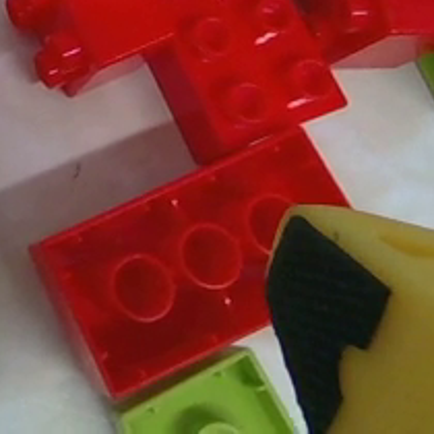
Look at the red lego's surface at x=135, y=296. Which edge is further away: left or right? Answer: Right
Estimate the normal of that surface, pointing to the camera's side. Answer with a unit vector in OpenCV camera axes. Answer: [0.39, -0.17, -0.90]
